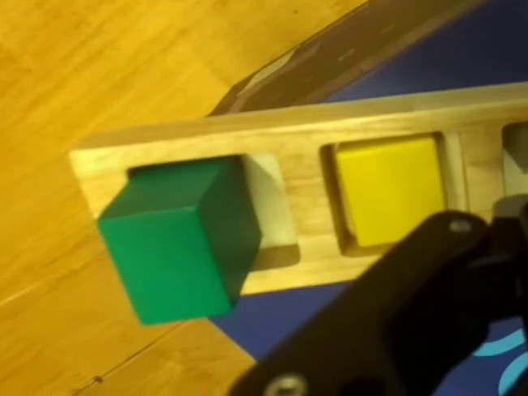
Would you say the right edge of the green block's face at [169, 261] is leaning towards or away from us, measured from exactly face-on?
towards us
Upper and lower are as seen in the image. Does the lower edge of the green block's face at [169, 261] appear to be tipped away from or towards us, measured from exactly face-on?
away from us
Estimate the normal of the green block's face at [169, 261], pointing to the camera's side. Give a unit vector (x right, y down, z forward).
(-0.18, 0.52, -0.83)
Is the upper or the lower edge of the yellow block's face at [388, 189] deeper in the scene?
the lower edge
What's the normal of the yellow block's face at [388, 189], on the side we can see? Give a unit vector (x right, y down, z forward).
(-0.22, 0.55, -0.80)
